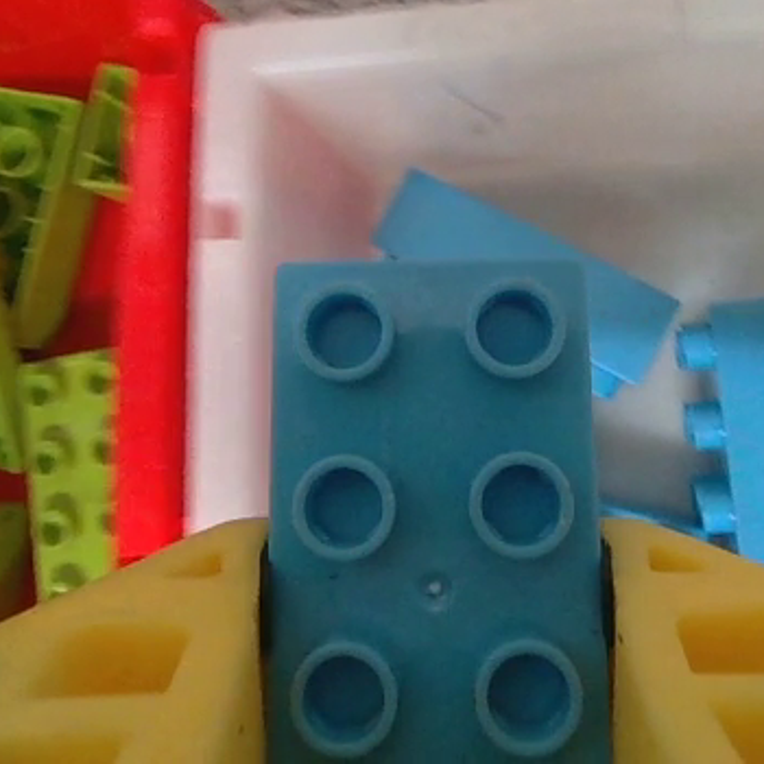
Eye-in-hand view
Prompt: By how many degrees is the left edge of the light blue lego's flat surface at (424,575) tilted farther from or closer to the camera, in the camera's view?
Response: 3 degrees farther

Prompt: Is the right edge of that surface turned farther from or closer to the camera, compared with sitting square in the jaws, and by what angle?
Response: 3 degrees closer

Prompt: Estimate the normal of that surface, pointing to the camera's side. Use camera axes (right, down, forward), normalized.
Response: x=-0.10, y=-0.03, z=-0.99

